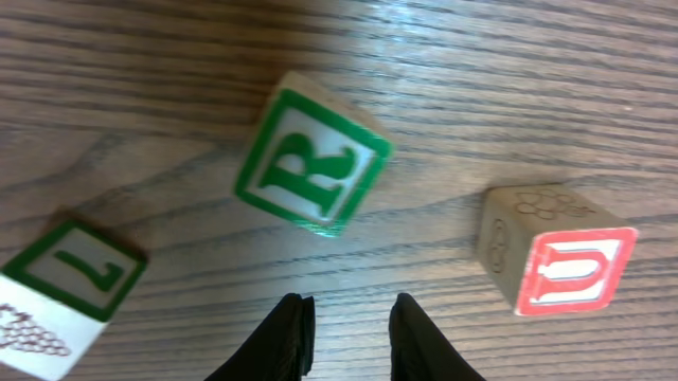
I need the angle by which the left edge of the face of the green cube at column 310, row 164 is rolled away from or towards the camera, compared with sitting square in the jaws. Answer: Towards by 5°
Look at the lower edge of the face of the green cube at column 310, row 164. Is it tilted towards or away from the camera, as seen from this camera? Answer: Away
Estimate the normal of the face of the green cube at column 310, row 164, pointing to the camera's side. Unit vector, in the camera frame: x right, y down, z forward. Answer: (0.08, 0.41, -0.91)
